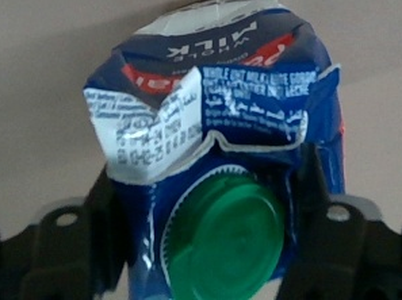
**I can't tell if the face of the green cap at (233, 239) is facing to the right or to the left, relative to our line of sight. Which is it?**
Right

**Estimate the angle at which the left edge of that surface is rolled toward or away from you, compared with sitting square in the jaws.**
22° toward

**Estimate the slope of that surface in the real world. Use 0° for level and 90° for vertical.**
19°

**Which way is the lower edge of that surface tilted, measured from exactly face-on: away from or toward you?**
Away

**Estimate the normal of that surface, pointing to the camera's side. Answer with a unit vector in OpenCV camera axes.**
[0.30, 0.38, -0.87]

